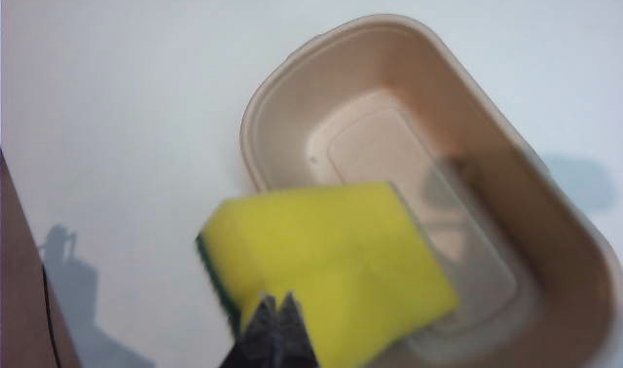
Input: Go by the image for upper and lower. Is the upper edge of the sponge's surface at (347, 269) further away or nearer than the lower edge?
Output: Further away.
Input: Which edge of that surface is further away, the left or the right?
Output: The right edge.
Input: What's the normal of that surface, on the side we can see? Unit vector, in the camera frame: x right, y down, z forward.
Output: x=0.58, y=-0.50, z=-0.65
